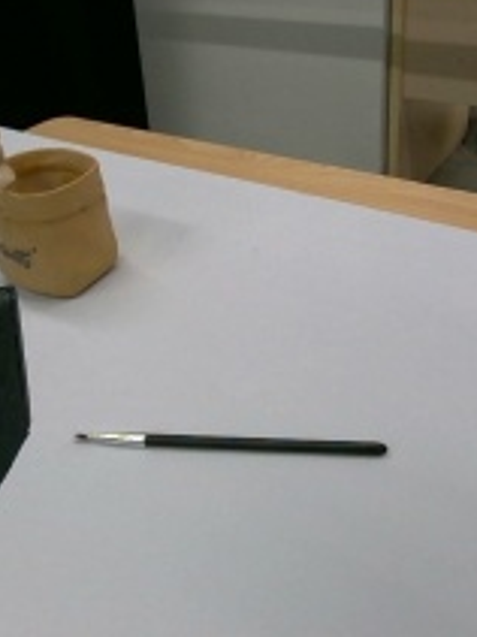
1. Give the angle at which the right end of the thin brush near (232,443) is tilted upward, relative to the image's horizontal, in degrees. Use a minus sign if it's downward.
-2
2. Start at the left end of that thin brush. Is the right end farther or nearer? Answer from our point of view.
Nearer
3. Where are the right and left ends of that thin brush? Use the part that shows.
(387,450) and (76,437)
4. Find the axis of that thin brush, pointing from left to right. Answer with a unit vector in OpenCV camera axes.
[0.99, 0.01, -0.16]
